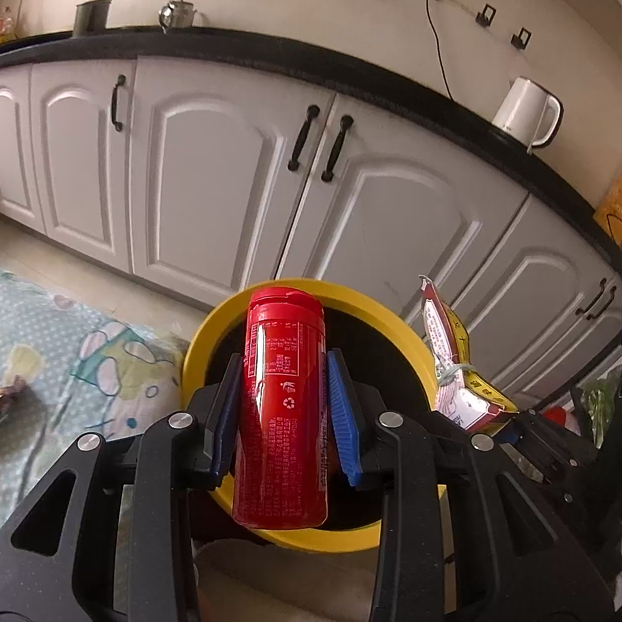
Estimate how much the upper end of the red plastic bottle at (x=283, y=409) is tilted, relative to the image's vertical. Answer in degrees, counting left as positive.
0
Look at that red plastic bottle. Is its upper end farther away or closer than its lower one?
Farther away
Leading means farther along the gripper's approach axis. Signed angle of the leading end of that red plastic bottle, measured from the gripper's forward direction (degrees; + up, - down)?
39
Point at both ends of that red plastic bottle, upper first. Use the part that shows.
(x=284, y=286) and (x=283, y=529)
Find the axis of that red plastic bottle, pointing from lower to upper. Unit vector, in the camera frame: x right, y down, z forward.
[-0.05, -0.85, 0.52]
